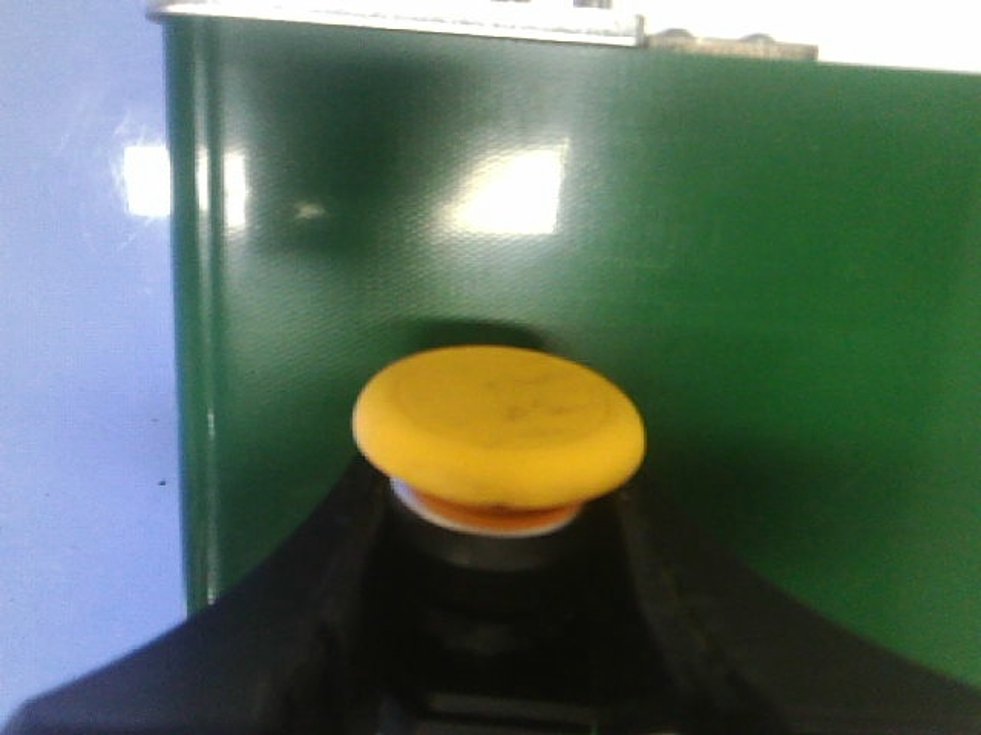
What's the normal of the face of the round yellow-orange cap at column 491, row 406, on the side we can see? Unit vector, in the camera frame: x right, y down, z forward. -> (0.07, -0.91, -0.42)
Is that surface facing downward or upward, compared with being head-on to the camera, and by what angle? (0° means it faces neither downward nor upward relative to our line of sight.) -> 62 degrees upward
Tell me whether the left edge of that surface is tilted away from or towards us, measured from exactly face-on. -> Towards us
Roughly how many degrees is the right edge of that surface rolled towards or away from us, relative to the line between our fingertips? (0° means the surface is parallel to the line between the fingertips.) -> 2 degrees away from us
